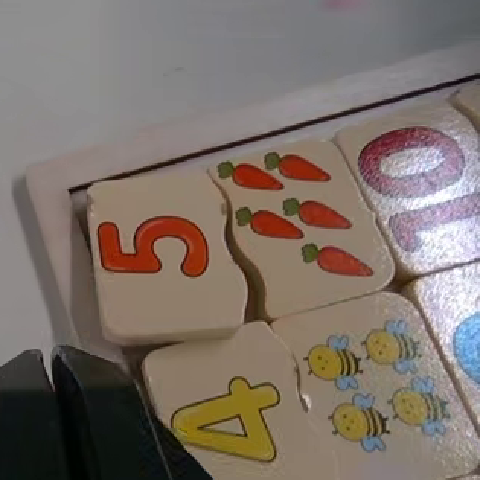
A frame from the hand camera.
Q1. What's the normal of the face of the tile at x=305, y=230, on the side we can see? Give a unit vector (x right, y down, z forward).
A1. x=0.27, y=-0.40, z=-0.88

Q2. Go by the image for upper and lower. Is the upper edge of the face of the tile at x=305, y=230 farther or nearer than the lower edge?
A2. Farther.

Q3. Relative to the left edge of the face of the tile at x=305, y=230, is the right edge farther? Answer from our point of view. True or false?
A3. True.

